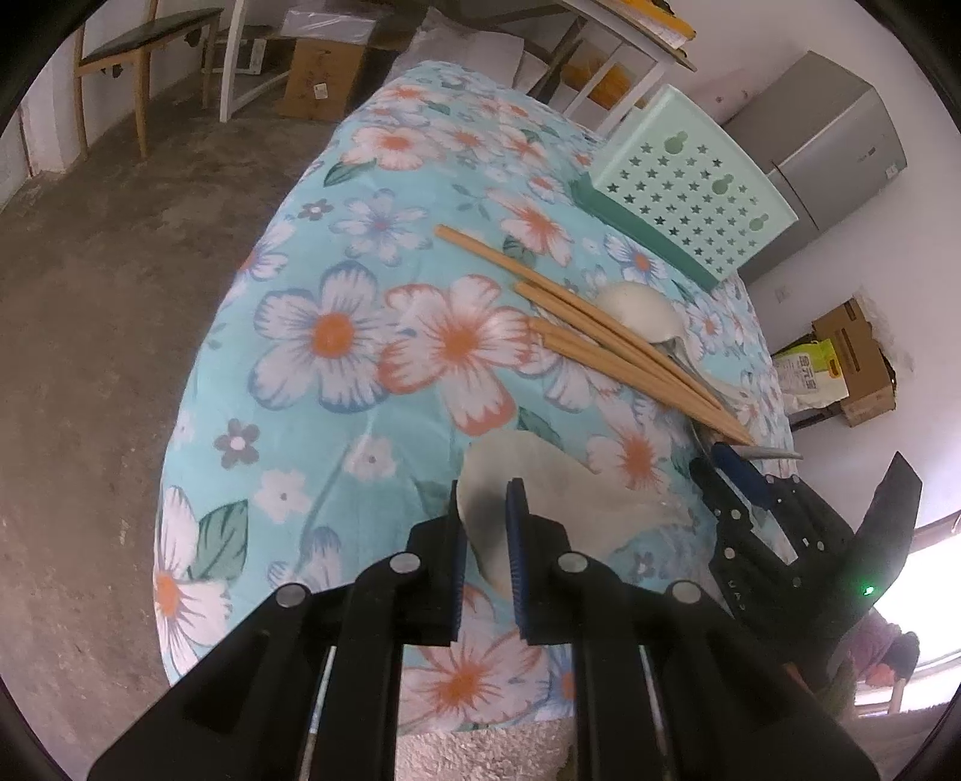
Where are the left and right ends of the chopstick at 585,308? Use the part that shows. 435,226 and 723,407
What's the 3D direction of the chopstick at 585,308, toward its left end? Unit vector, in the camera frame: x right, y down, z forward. (-0.87, -0.39, -0.28)
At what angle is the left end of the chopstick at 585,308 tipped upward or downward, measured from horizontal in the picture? Up by 32 degrees.
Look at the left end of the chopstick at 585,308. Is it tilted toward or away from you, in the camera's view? Toward.
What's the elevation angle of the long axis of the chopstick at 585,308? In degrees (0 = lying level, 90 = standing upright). 0 degrees.
